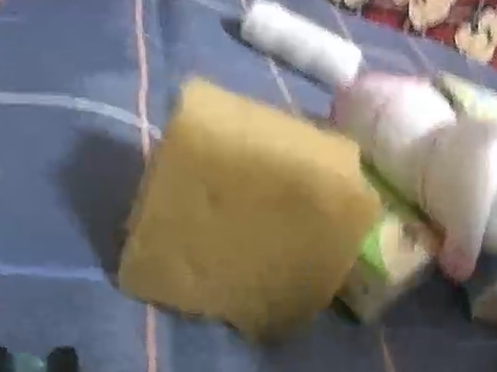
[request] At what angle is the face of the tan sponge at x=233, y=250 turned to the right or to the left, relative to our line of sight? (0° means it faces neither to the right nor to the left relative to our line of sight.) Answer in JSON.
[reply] {"direction": "left", "degrees": 3}
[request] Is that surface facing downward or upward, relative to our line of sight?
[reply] Down
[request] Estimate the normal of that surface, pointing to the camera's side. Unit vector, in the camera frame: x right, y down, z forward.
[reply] x=-0.01, y=0.42, z=-0.91
